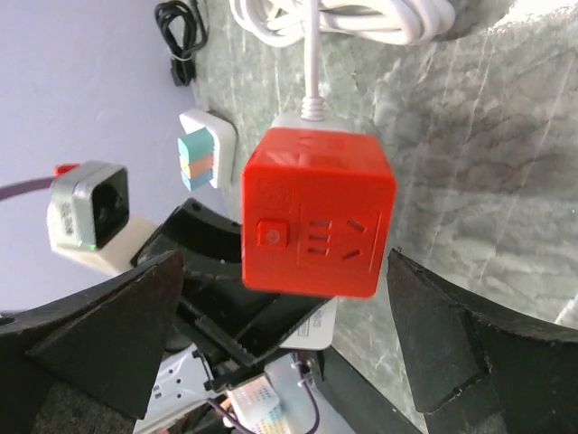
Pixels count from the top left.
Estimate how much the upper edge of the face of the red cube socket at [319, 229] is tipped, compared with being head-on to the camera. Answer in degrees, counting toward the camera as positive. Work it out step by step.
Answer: Normal (right, down, forward): [-0.10, 0.40, -0.91]
Result: 26
